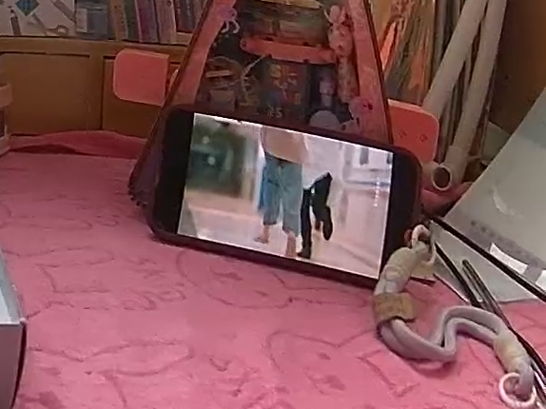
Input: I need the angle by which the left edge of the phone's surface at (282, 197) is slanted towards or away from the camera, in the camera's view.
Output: Towards by 6°
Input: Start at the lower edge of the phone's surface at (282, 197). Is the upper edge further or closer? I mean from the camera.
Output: Further
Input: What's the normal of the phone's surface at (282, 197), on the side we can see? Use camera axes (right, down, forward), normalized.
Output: (0.09, -0.18, -0.98)
